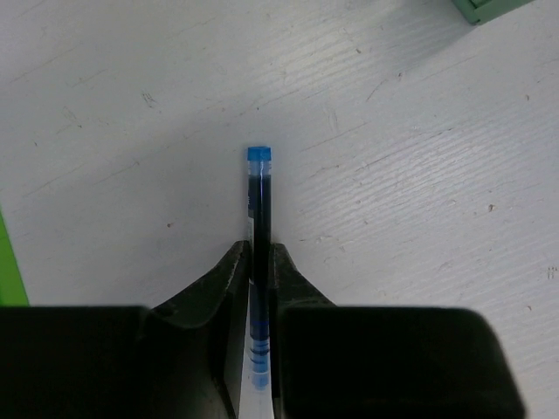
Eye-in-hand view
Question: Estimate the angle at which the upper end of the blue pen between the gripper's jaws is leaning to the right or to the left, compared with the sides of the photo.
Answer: 0°

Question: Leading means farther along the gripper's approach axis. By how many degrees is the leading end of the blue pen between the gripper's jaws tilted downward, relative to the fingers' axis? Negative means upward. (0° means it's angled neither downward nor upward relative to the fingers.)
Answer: -52

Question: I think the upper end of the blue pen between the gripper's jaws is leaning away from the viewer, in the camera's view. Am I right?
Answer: no

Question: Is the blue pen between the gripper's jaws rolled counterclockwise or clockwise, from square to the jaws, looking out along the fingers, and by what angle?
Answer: 1° clockwise

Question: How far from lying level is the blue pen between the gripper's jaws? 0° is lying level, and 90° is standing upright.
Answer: 2°

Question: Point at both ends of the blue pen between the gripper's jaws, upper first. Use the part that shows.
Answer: x=259, y=147 and x=259, y=388

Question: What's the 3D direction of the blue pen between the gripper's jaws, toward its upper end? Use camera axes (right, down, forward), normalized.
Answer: [0.01, -0.98, -0.21]

